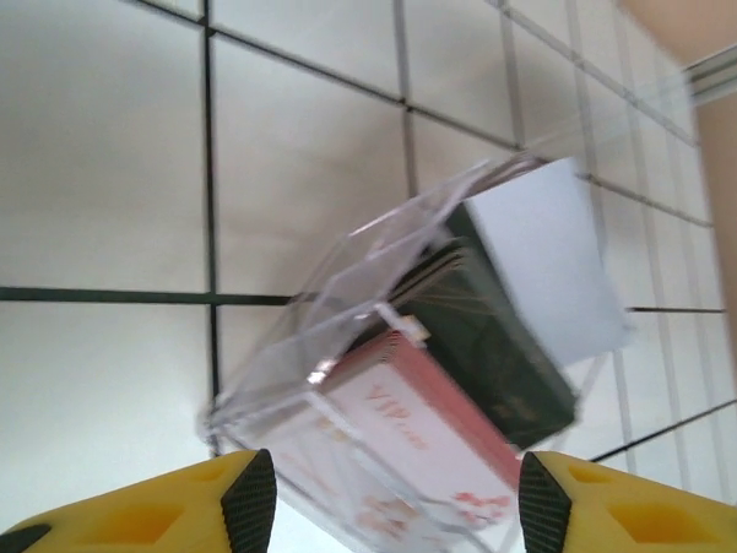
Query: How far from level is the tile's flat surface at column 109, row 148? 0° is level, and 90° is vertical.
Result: 0 degrees
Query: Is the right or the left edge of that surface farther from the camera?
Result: right
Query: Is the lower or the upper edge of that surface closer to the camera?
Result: lower
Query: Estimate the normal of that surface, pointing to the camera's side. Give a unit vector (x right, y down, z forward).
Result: x=0.62, y=-0.17, z=-0.76
